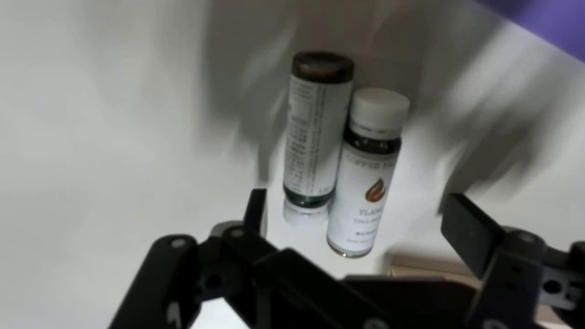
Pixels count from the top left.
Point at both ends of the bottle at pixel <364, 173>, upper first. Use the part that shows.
<380, 88> and <347, 257>
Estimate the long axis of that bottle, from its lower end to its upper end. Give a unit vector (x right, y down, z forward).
x=0.08, y=-0.89, z=-0.44
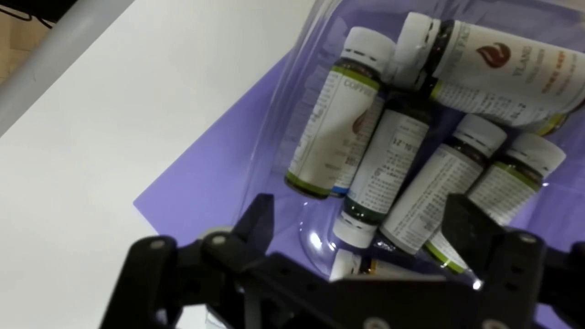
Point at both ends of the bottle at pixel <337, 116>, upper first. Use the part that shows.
<371, 29> and <305, 195>
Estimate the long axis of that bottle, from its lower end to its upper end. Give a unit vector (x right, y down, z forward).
x=0.35, y=-0.92, z=-0.18
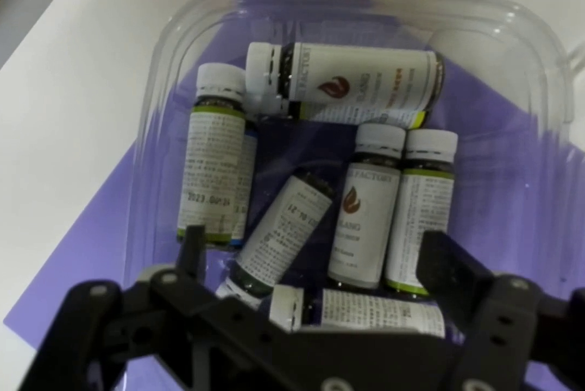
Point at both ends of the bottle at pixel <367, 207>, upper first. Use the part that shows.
<382, 124> and <352, 290>
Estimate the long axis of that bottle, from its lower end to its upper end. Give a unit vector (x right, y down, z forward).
x=0.18, y=-0.98, z=0.02
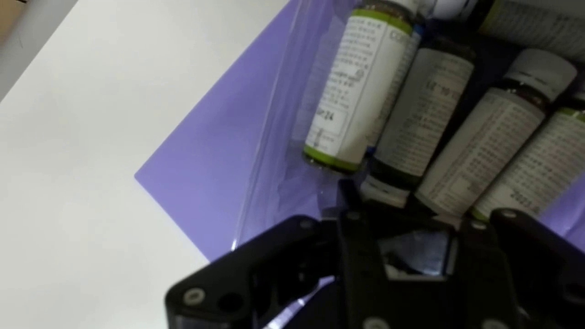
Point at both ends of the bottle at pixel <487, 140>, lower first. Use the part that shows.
<433, 213> and <551, 53>
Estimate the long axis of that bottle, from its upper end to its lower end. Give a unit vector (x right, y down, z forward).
x=-0.51, y=0.84, z=0.20
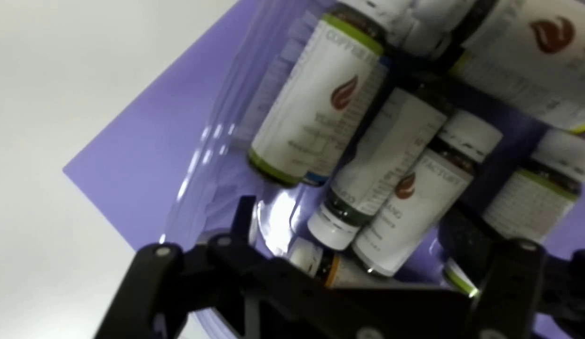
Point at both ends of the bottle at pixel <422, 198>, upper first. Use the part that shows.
<484, 121> and <365, 268>
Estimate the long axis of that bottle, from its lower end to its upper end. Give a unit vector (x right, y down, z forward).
x=0.51, y=-0.81, z=-0.30
